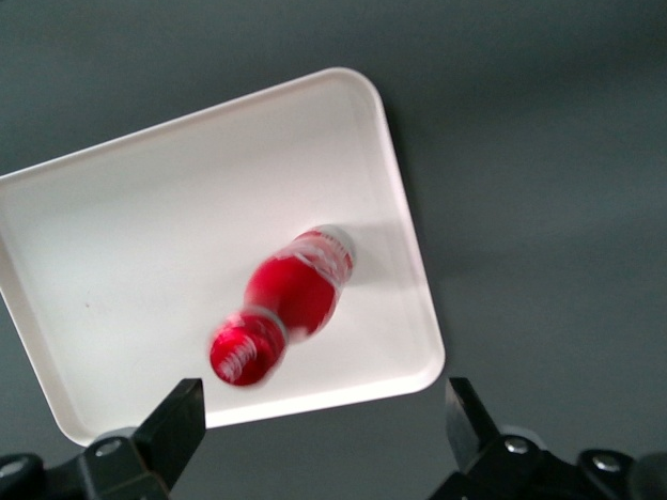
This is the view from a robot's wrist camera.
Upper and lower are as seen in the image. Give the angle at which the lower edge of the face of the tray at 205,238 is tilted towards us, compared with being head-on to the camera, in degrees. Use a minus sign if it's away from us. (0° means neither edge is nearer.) -12
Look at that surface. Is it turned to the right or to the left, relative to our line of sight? left
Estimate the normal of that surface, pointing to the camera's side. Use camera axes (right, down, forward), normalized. [-0.14, 0.21, -0.97]
